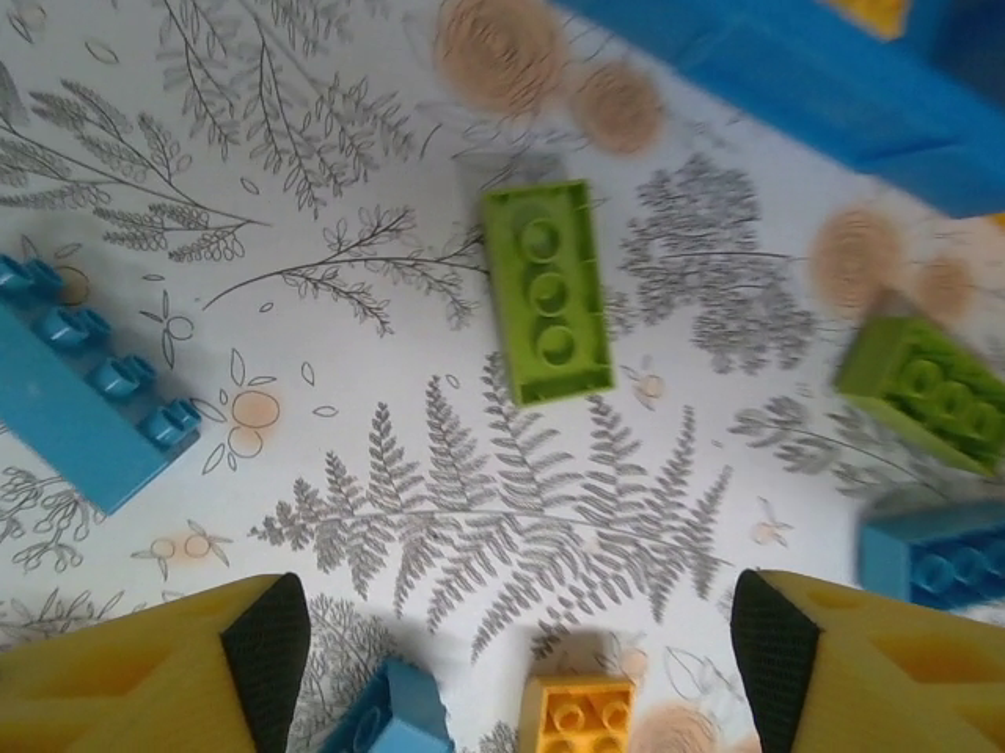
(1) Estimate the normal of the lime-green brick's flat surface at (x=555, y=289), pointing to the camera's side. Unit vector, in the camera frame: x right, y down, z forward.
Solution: x=0.23, y=0.14, z=-0.96
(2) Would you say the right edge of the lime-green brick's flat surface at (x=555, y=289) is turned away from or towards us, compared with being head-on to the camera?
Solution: away from us
